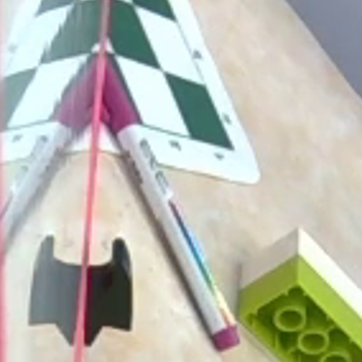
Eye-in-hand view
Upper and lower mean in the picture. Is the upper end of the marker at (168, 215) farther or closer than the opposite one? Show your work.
Ends: upper (103, 78); lower (230, 348)
Axis, lower to upper (right, down, forward): [-0.43, -0.87, 0.25]
Result: Farther
